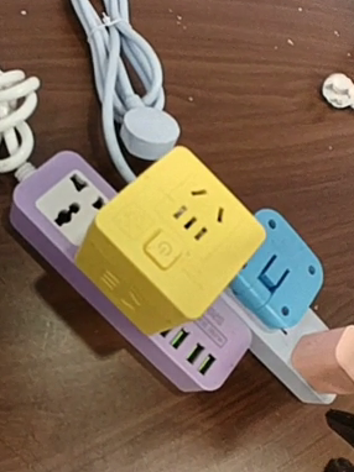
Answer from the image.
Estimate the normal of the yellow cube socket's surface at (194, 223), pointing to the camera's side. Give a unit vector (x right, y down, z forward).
(0.37, -0.33, -0.87)
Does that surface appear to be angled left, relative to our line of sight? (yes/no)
no
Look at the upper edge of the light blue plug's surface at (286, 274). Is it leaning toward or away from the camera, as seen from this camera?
away from the camera
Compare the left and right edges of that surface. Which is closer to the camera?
the left edge
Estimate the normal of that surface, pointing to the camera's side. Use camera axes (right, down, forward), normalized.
(0.38, -0.28, -0.88)
